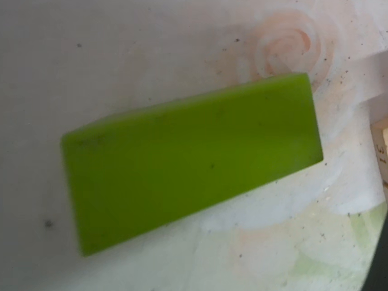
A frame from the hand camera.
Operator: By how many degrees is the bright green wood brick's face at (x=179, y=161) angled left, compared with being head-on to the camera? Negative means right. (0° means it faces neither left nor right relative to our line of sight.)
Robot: 6
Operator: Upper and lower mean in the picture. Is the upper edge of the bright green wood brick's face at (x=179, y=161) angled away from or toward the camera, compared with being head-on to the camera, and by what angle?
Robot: 13° toward
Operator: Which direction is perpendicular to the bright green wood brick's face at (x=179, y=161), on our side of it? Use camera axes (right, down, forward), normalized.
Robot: [-0.08, 0.19, -0.98]
